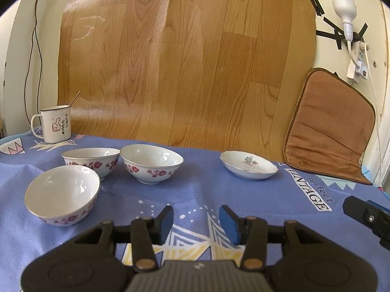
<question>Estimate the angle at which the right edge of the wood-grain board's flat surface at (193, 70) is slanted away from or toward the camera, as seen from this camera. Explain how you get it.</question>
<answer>Normal (right, down, forward): [-0.04, 0.34, -0.94]
Result: 3 degrees toward</answer>
